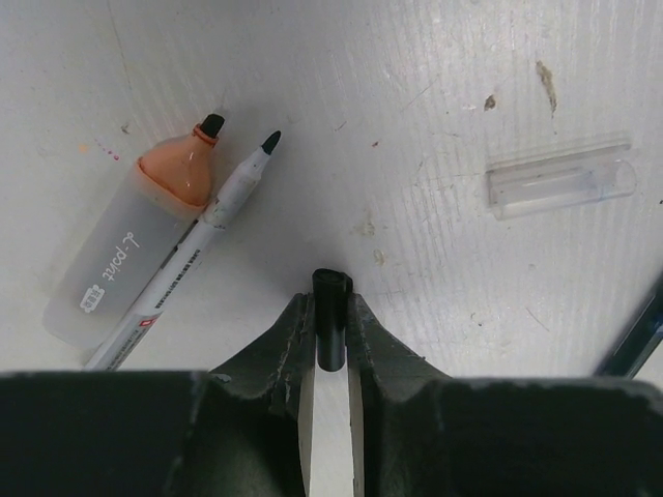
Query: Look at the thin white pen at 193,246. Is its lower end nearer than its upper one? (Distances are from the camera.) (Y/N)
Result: N
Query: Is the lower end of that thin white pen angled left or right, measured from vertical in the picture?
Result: left
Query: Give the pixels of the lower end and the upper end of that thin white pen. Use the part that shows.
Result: 96,375 and 280,132
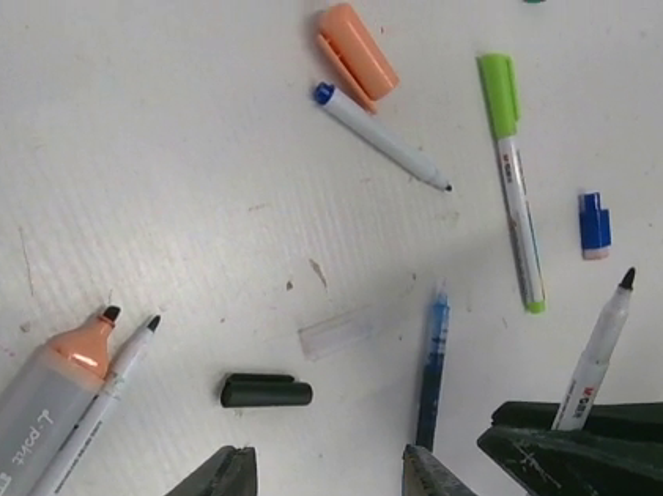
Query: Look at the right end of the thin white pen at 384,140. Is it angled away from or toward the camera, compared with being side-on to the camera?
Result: away from the camera
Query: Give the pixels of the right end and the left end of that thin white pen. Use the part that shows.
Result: 450,190 and 315,88
